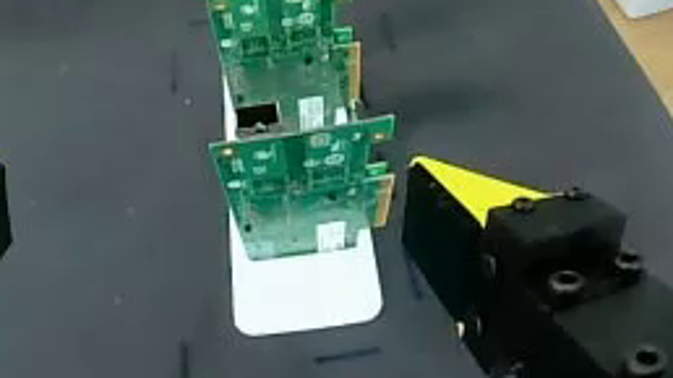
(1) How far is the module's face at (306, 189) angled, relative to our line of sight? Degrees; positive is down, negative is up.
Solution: 62
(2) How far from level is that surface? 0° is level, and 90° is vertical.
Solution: 90°
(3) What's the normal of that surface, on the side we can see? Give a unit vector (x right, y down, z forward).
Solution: x=0.16, y=0.88, z=-0.45
